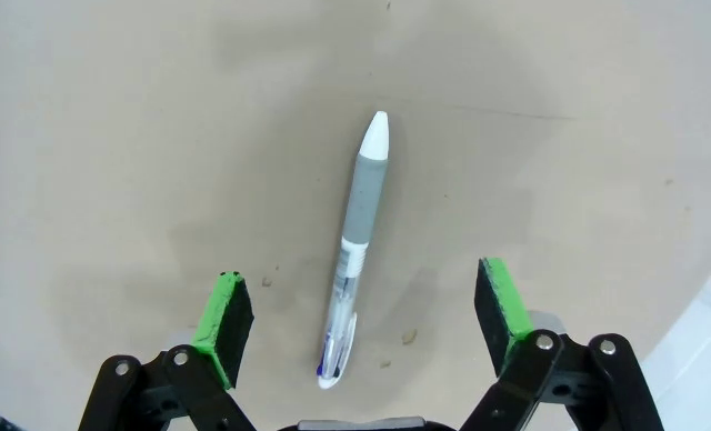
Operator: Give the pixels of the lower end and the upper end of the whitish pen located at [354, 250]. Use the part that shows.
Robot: [326, 389] and [380, 111]
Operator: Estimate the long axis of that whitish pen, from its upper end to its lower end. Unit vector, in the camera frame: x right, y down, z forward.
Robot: x=-0.16, y=0.87, z=0.47
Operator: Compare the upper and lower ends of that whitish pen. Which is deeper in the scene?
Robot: Lower.
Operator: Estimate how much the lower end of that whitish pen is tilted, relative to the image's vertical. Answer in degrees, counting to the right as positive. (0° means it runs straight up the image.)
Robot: -11
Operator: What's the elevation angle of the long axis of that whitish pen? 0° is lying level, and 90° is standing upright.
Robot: 0 degrees.
